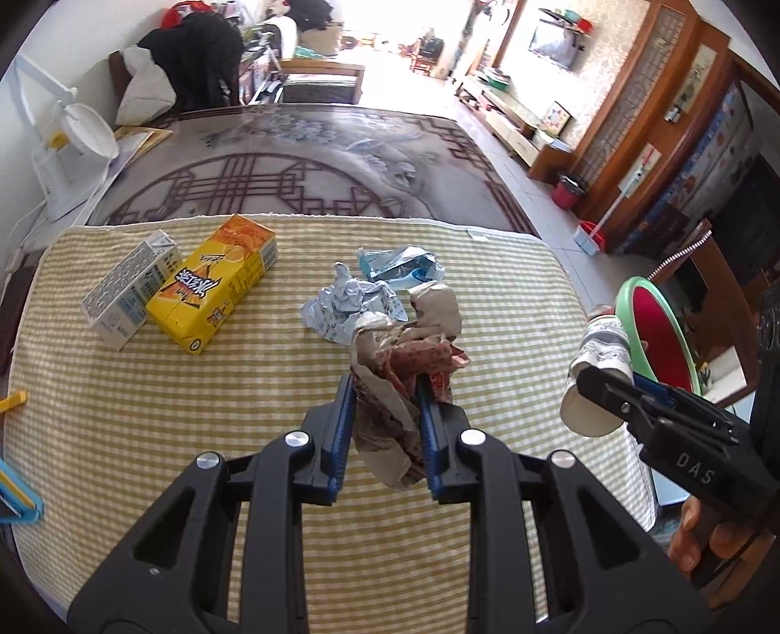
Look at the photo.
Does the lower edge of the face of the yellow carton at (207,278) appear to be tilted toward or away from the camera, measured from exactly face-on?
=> toward the camera
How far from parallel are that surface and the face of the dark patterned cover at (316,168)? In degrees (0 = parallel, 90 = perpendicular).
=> 1 degree
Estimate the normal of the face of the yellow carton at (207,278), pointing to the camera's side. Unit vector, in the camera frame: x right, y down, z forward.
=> x=0.22, y=-0.51, z=-0.83
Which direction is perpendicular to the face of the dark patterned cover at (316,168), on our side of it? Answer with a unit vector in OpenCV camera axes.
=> x=0.22, y=-0.50, z=-0.84
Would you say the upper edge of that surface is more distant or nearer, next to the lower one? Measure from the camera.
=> more distant
